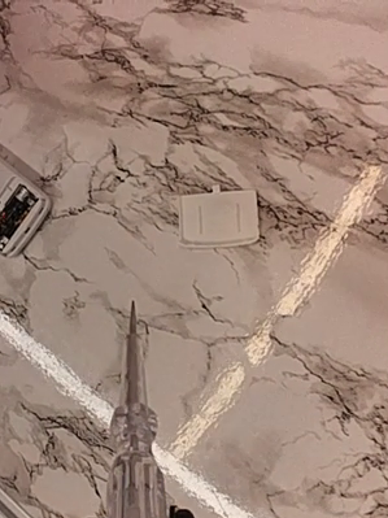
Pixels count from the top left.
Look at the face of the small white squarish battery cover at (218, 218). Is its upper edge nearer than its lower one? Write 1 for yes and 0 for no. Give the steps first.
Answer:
Normal (right, down, forward): [-0.20, -0.15, -0.97]
Result: 0
